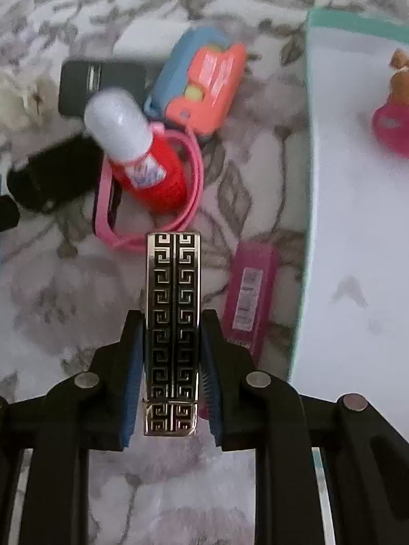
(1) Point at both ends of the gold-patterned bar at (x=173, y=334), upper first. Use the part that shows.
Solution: (x=173, y=232) and (x=172, y=436)
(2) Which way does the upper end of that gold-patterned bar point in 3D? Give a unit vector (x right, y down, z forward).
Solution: (-0.01, -1.00, 0.05)
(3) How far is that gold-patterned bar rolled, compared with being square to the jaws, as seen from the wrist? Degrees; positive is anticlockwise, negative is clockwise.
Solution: 0
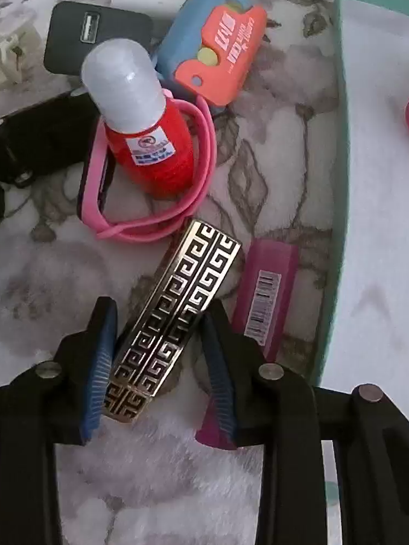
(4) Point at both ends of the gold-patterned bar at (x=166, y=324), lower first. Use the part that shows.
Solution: (x=112, y=418) and (x=216, y=227)
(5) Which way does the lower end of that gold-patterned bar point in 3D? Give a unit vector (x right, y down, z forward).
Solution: (-0.45, 0.89, -0.04)
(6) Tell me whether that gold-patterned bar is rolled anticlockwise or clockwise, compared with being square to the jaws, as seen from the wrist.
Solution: Clockwise
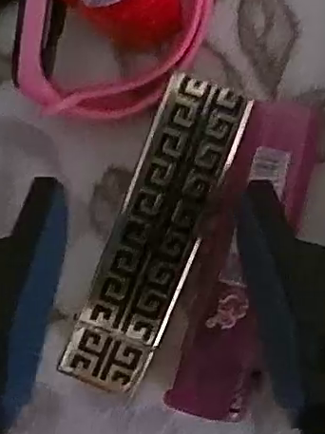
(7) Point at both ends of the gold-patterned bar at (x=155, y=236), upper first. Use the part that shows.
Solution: (x=213, y=83) and (x=93, y=386)
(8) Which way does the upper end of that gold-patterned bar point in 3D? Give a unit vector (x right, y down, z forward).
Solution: (0.36, -0.93, -0.13)
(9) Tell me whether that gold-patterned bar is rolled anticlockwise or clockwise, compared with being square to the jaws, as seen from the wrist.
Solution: Clockwise
